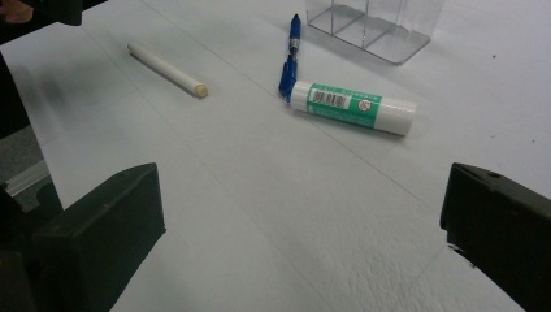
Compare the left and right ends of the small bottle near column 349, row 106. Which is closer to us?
Right.
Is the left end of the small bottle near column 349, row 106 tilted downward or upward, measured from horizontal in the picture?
Up.
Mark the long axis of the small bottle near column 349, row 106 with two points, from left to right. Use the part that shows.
column 291, row 93 and column 412, row 119
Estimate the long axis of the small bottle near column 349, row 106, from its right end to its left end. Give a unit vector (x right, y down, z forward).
x=-0.90, y=-0.27, z=0.35
